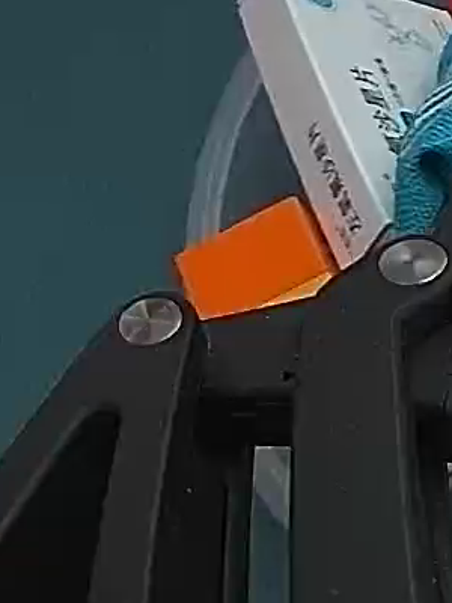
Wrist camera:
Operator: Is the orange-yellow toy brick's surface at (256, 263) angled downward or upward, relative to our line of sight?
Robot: Up.
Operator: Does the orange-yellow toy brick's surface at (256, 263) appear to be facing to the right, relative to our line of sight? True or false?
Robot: False.
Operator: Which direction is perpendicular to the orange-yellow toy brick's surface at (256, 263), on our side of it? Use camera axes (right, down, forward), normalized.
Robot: (-0.46, -0.34, -0.82)
